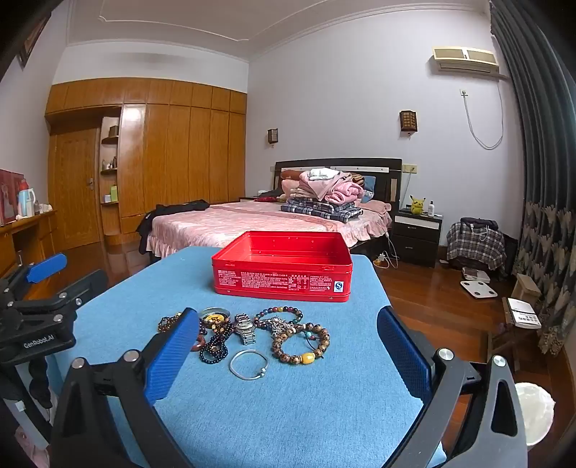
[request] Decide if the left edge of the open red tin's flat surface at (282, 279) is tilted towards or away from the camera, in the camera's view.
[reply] away
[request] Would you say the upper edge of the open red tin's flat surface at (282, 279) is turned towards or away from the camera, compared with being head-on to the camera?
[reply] towards
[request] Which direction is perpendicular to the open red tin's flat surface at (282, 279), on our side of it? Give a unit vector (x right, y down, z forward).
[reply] (-0.13, 0.22, -0.97)
